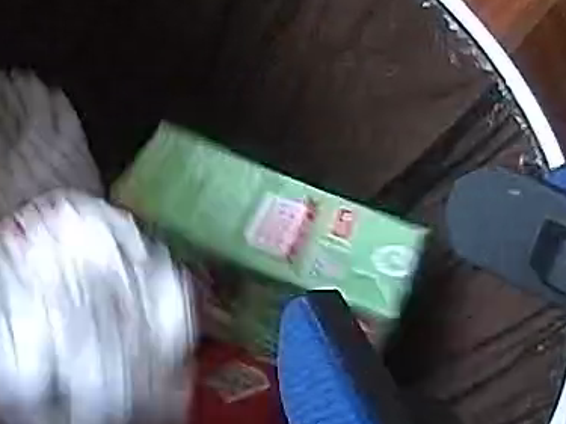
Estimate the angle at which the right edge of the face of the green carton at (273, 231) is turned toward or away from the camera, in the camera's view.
away from the camera by 7 degrees
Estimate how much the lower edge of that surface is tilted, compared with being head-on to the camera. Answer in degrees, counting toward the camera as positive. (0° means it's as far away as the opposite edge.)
19
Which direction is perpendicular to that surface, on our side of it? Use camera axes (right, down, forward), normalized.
(0.13, -0.33, -0.93)
